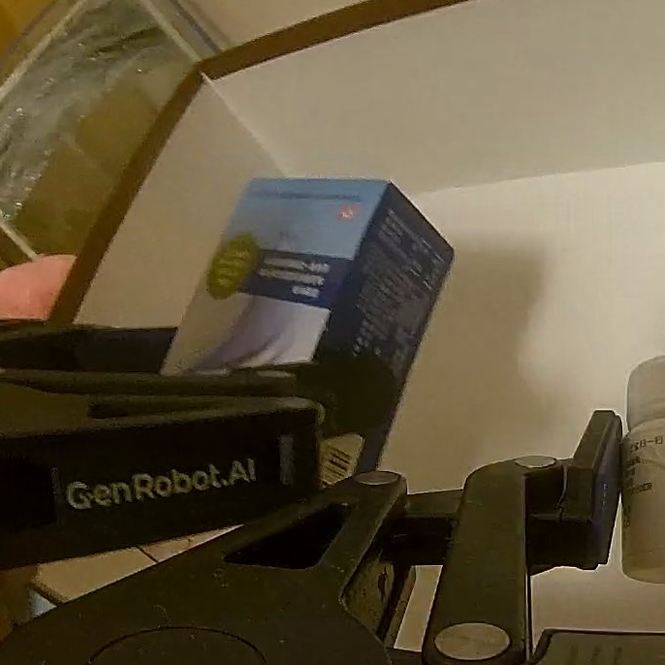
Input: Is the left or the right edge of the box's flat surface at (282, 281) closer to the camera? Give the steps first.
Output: Normal (right, down, forward): (-0.61, -0.41, -0.68)
Result: Right.
